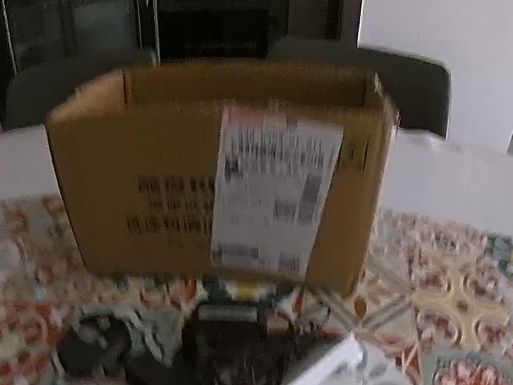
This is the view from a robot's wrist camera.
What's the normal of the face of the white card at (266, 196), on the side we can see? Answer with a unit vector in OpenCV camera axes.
[-0.14, 0.47, -0.87]

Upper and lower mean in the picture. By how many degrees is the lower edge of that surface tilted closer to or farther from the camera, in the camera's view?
29° farther from the camera

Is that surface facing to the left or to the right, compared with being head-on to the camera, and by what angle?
8° to the left

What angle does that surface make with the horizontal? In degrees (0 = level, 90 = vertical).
90°

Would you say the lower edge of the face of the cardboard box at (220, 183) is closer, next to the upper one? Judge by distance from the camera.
No

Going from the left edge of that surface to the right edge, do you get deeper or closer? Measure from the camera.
Closer

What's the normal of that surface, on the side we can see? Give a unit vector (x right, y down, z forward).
[-0.14, 0.47, -0.87]

